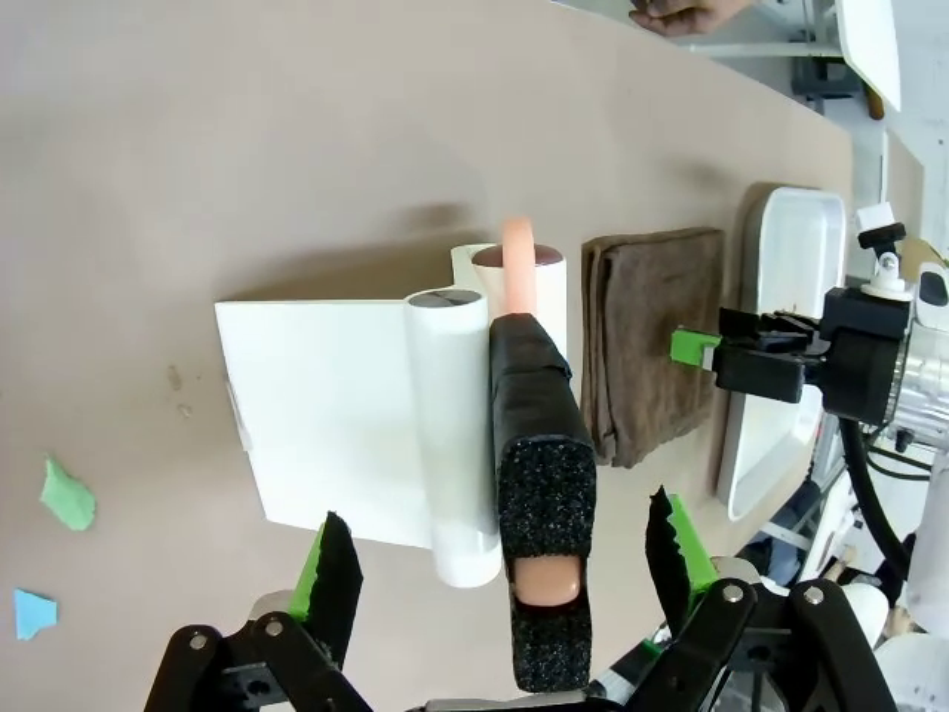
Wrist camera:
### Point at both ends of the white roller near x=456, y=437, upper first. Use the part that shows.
x=442, y=289 and x=472, y=586

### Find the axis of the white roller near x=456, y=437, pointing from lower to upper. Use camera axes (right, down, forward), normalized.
[-0.07, -0.94, -0.33]

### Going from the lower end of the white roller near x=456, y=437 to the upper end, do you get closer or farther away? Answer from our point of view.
closer

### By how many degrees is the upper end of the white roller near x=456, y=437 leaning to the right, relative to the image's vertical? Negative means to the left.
-6

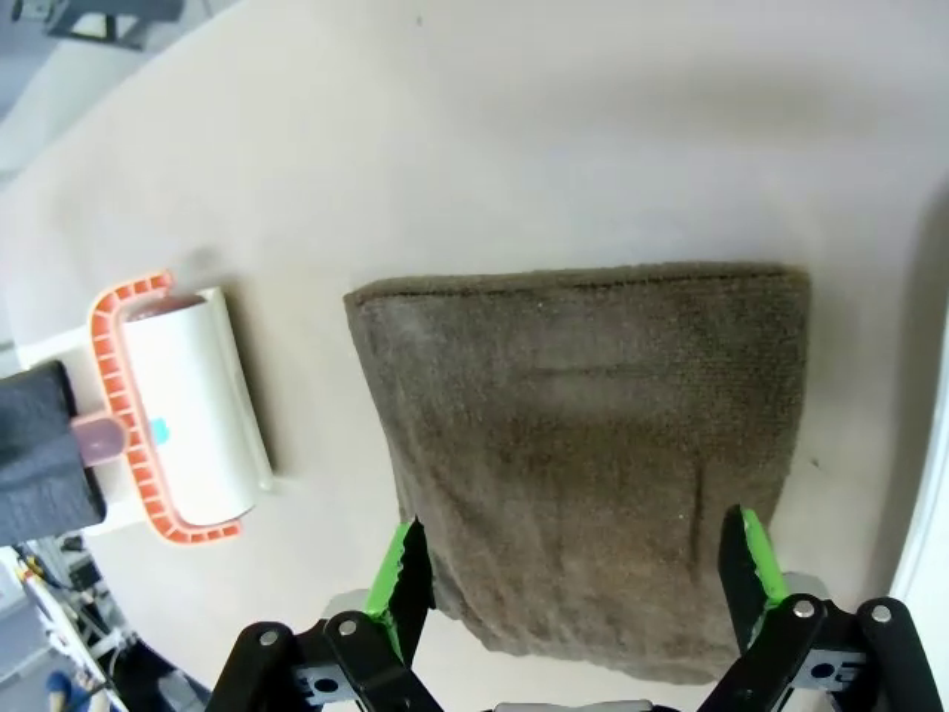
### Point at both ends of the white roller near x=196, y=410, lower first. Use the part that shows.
x=229, y=519 and x=171, y=299

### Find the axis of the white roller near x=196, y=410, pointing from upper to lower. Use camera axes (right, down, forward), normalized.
[0.15, 0.97, 0.20]

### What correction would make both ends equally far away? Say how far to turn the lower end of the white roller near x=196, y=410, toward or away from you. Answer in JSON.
{"turn": "toward", "degrees": 11}

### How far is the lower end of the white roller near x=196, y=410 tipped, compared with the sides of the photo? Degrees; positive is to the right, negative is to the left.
15

